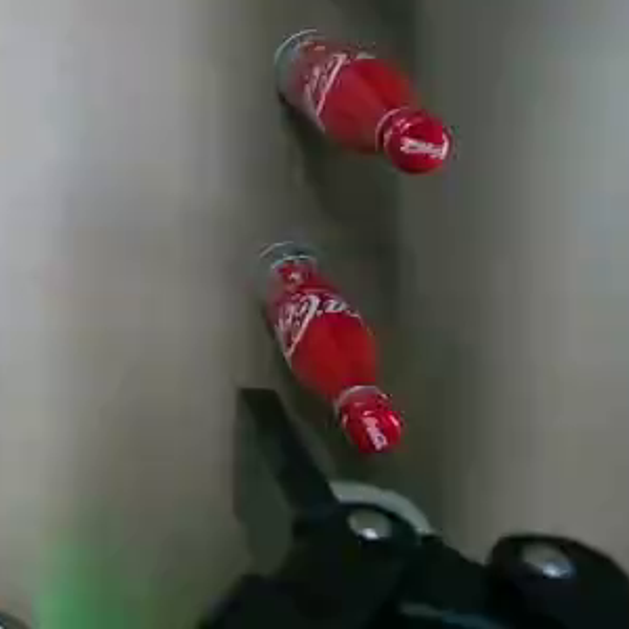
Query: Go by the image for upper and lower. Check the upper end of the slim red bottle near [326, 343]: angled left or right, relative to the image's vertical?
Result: left
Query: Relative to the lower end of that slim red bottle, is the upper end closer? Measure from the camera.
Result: no
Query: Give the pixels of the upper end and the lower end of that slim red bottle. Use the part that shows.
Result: [272, 245] and [386, 450]
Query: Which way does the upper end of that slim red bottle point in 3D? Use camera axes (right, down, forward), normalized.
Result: [-0.30, -0.56, 0.78]
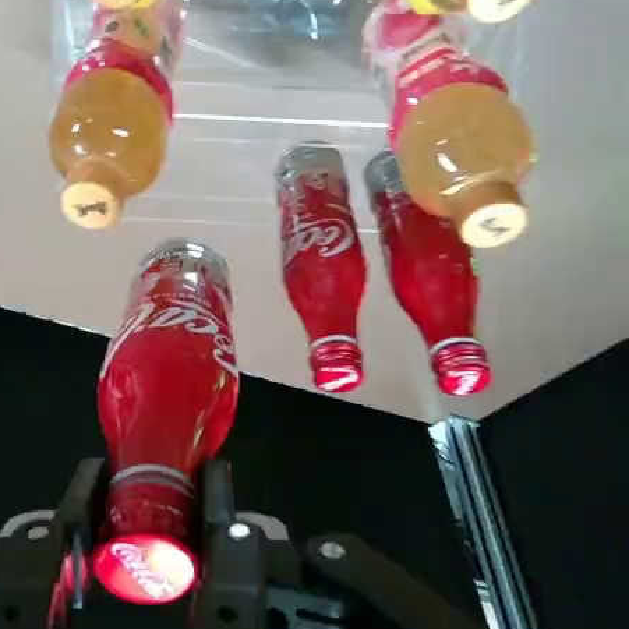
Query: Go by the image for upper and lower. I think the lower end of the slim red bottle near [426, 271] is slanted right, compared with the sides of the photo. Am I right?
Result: yes
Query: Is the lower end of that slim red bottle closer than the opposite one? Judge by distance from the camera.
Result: yes
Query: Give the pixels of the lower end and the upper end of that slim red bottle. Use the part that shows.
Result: [480, 391] and [373, 157]
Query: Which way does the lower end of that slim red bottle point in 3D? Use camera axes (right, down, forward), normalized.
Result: [0.22, 0.80, -0.56]
